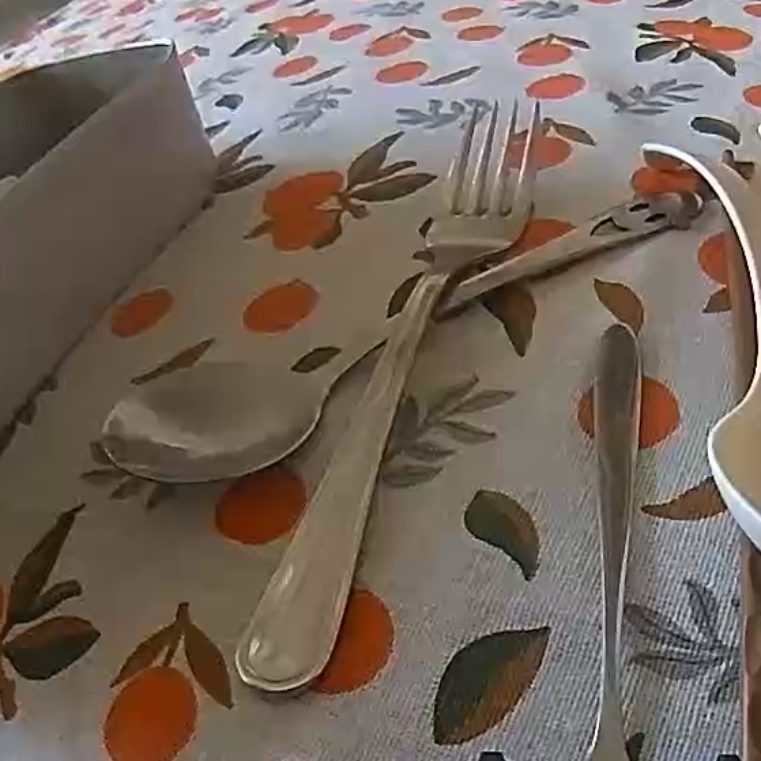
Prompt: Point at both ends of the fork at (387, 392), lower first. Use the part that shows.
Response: (268, 693) and (532, 104)

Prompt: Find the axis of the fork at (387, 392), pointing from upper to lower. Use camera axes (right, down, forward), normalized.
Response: x=-0.32, y=0.71, z=-0.63

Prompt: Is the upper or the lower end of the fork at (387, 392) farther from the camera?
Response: The upper end

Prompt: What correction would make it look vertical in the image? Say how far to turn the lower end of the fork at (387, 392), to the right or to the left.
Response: Turn it to the right by 24°

